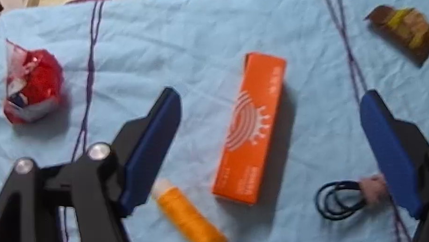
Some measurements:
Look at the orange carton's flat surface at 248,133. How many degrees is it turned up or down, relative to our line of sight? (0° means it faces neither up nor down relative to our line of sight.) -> Up by 15 degrees
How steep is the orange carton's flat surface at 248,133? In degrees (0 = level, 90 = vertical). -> 0 degrees
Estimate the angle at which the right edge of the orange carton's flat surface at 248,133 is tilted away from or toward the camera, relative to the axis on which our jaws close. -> Away by 4 degrees
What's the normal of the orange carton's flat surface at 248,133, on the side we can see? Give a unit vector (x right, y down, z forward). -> (-0.09, -0.30, -0.95)
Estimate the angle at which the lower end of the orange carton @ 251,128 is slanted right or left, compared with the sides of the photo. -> Left by 14 degrees
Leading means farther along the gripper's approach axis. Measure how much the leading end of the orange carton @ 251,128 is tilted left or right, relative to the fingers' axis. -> Right by 15 degrees
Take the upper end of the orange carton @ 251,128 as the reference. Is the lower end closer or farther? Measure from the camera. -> Closer
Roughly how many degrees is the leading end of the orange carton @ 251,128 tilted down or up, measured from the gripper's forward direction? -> Up by 37 degrees
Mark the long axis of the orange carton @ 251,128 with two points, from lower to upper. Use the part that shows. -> 233,200 and 269,55
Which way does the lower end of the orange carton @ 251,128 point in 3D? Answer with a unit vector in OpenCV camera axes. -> (-0.29, 0.92, -0.27)
